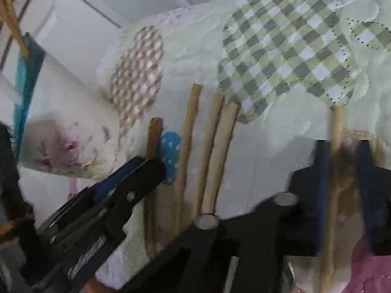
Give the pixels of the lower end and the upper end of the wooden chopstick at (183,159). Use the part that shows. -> (177,236) and (197,83)
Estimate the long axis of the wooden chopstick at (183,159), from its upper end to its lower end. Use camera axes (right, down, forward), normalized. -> [-0.19, 0.98, -0.03]
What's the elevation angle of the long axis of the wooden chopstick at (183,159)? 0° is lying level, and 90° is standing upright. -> 1 degree
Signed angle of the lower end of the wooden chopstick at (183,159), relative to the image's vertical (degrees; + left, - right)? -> 8
